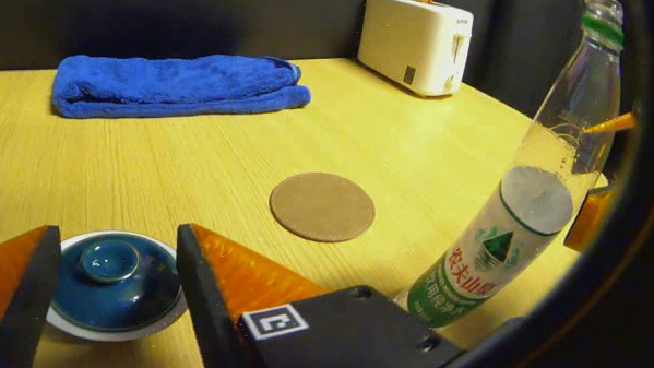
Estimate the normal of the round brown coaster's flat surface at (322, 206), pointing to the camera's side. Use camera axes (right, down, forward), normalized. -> x=0.26, y=-0.76, z=-0.59
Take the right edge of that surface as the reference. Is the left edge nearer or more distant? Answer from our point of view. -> Nearer.
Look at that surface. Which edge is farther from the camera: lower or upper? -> Upper.
